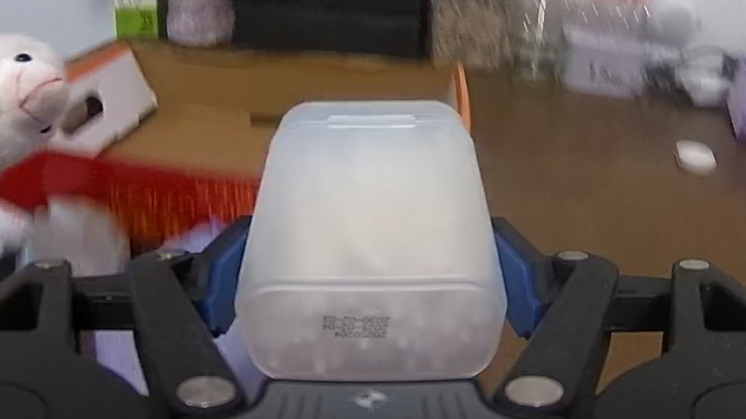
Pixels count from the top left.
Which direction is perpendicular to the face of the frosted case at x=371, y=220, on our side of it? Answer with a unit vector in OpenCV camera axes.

x=0.00, y=-0.72, z=-0.70

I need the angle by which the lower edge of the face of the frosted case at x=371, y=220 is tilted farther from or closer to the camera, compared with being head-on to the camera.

45° closer to the camera

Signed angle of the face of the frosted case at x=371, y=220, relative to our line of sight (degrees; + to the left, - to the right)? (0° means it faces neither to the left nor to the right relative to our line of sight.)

0

